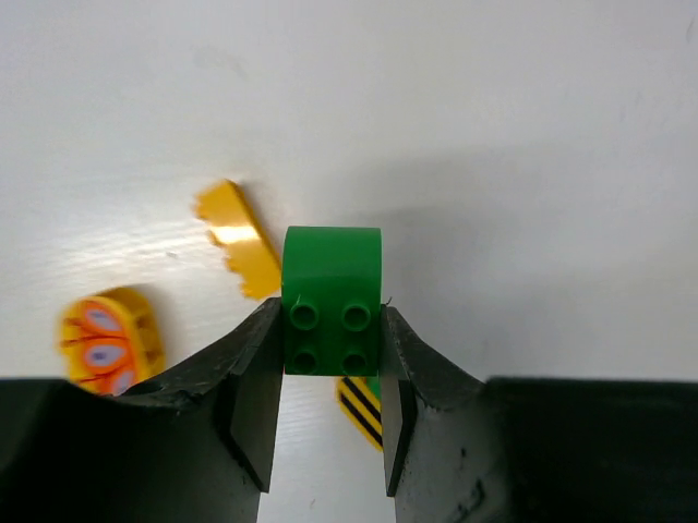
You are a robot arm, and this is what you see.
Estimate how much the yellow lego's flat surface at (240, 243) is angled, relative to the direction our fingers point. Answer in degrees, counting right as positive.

6

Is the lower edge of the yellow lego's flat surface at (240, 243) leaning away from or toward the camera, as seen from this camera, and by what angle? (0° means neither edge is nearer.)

away from the camera by 4°

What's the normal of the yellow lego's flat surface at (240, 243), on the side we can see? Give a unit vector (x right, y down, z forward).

[0.07, 0.10, -0.99]

